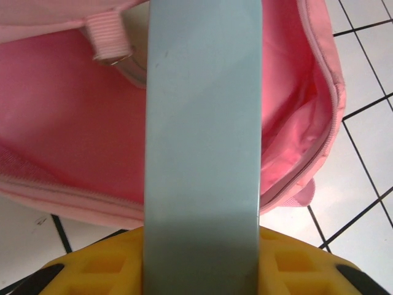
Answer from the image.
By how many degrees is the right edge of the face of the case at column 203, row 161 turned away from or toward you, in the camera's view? away by 2°
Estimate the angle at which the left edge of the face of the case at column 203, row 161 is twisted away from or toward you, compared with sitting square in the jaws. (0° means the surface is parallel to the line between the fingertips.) toward by 1°
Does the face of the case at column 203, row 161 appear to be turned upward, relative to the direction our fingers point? yes
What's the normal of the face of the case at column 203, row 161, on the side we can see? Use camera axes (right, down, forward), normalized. (0.01, -0.03, -1.00)
